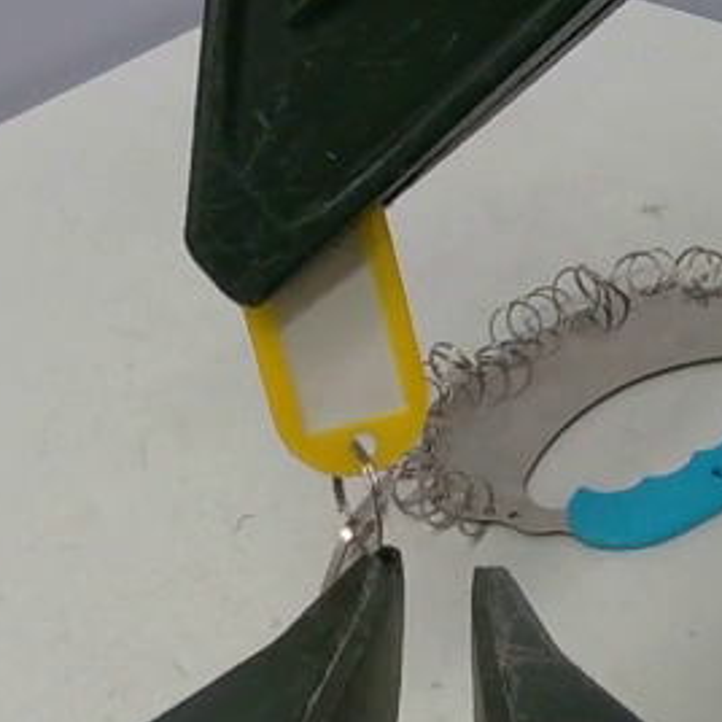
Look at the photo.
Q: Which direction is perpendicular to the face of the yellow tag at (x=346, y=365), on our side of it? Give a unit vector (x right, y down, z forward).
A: [0.07, 0.15, -0.99]
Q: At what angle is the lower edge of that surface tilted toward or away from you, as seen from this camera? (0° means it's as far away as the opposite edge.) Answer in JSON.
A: {"direction": "away", "degrees": 9}
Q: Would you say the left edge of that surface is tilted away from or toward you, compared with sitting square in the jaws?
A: Toward
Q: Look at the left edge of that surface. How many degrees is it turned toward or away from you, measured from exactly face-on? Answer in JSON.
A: {"direction": "toward", "degrees": 3}
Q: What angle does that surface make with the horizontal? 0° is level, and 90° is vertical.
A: 59 degrees
